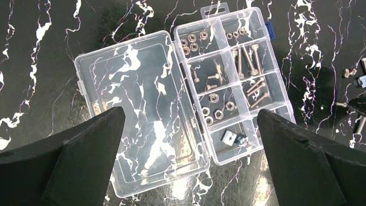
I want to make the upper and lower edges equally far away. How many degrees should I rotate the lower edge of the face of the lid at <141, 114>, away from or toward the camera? turn it 3 deg toward the camera
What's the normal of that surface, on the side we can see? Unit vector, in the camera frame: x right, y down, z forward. [0.15, 0.01, -0.99]
